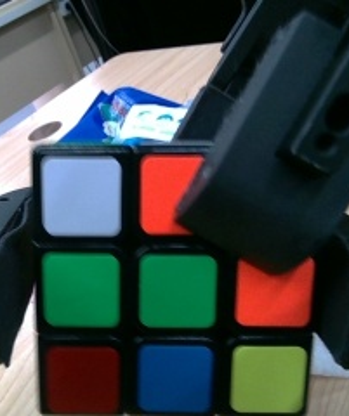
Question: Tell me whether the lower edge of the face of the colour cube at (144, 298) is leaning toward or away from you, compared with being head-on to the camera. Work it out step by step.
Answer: Normal (right, down, forward): x=0.08, y=0.15, z=-0.99
Result: away

